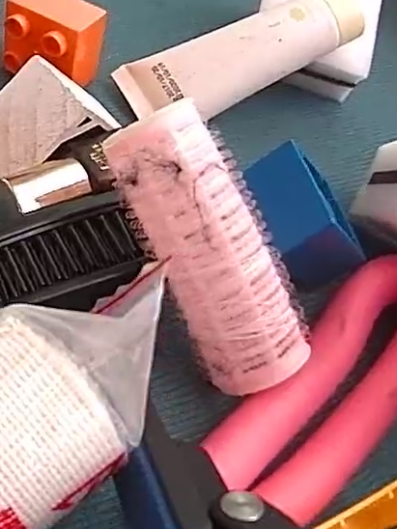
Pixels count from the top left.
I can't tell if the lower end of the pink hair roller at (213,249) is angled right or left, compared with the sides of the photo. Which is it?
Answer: Right.
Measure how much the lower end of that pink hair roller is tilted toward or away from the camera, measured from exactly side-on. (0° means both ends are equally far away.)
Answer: 12° away.
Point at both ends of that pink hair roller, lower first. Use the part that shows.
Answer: (270,386) and (147,115)
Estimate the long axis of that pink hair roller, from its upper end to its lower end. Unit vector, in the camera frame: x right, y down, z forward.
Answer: [0.42, 0.89, 0.20]
